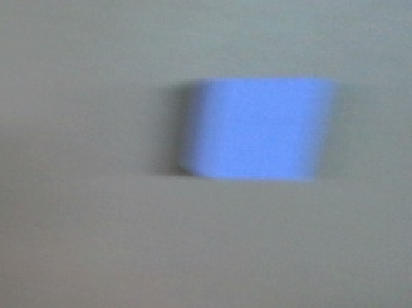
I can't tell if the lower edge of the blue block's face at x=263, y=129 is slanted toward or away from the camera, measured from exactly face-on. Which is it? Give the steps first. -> Normal (right, down, forward): [0.19, 0.17, -0.97]
Result: Away.
